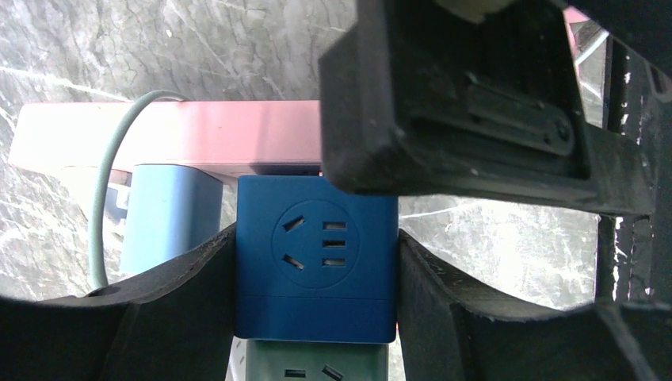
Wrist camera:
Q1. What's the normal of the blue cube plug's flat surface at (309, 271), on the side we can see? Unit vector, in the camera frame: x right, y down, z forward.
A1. x=-0.04, y=-0.13, z=-0.99

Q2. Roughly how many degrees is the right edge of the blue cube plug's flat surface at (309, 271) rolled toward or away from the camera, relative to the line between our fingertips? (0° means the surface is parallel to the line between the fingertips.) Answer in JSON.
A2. {"direction": "toward", "degrees": 3}

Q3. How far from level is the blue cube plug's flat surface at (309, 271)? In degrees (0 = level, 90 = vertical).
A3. 21°

